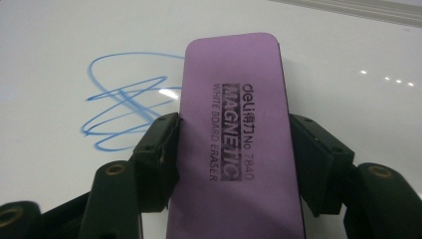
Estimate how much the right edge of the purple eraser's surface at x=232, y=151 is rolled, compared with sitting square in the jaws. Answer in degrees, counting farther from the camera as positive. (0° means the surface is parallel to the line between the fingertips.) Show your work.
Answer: Normal (right, down, forward): [-0.15, -0.35, -0.93]
Line between the fingertips: [1.00, 0.01, 0.01]
Result: -9
